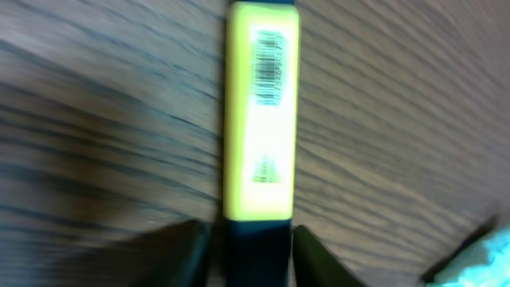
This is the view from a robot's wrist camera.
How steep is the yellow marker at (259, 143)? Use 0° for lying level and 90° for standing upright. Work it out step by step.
Ends: upper (261, 1); lower (257, 286)
Axis, lower to upper (right, down, forward): [0.01, -1.00, -0.07]
Up: [0.49, 0.06, -0.87]
Result: 0°
